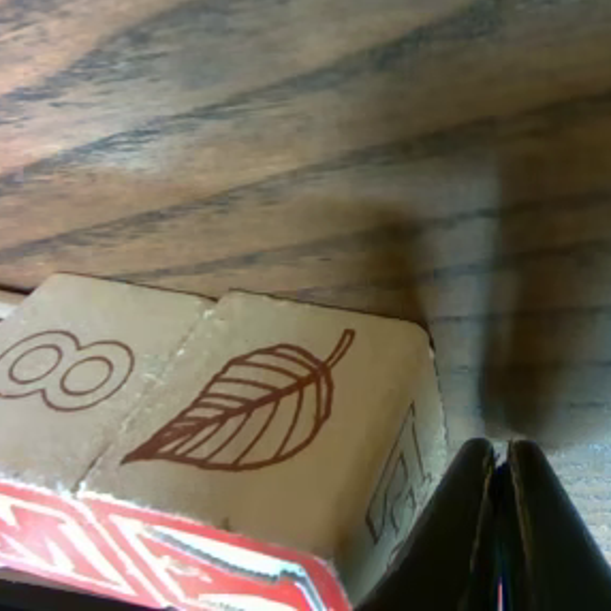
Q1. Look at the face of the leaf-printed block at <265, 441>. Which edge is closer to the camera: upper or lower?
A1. lower

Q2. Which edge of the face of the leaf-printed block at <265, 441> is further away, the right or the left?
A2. left

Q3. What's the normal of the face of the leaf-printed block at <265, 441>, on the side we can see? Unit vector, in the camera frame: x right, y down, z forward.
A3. [-0.27, -0.65, -0.71]

